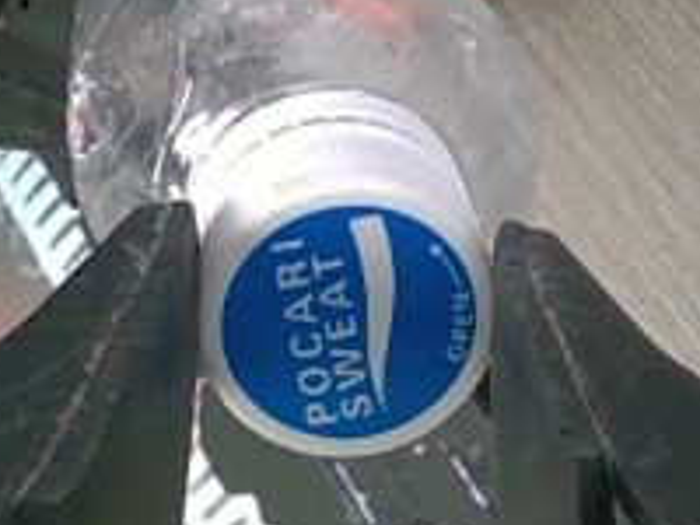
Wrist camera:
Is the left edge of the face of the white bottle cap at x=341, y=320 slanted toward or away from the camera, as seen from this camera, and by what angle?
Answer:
1 degree toward
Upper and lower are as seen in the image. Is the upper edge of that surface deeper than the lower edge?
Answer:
no
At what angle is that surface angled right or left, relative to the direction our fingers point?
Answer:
2 degrees right
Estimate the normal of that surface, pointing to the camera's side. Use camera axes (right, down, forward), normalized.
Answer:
x=0.02, y=0.30, z=-0.96
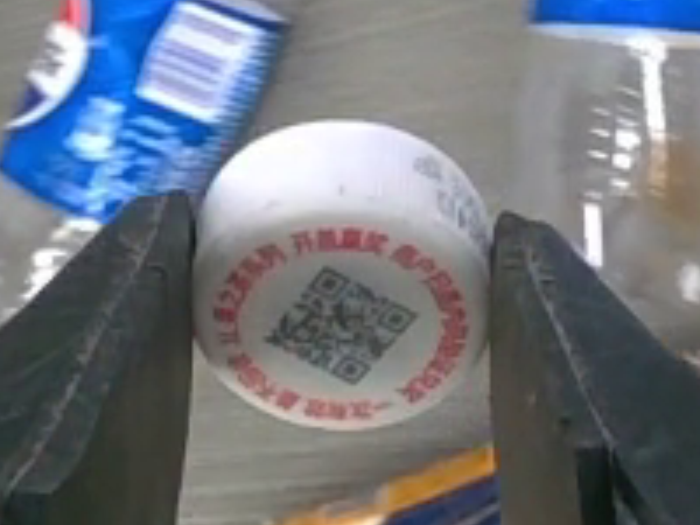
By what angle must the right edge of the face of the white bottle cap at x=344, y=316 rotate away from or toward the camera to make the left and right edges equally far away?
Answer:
turn it 1 degree toward the camera
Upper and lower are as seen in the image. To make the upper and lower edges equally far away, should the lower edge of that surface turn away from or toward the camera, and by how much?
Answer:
turn it 37 degrees toward the camera
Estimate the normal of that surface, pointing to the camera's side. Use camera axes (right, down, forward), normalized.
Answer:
x=0.02, y=0.57, z=-0.82
